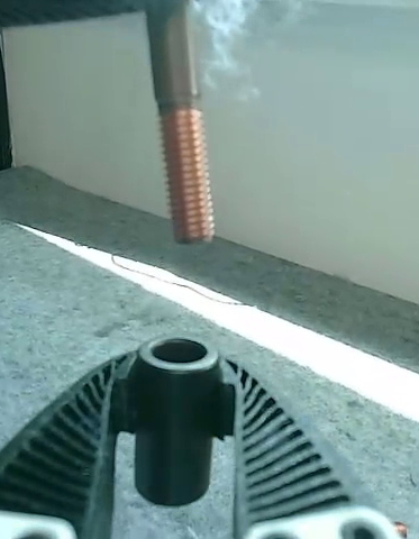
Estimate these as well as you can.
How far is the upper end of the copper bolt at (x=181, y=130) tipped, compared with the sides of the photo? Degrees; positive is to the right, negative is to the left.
-6
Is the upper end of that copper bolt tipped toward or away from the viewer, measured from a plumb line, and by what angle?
17 deg away
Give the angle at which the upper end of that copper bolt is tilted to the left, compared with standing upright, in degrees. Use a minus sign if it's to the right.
10
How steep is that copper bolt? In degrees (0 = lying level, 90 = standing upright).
70 deg
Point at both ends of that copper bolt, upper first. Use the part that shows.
(x=167, y=1) and (x=193, y=242)
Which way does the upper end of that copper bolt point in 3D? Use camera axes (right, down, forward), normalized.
x=-0.10, y=-0.98, z=-0.17
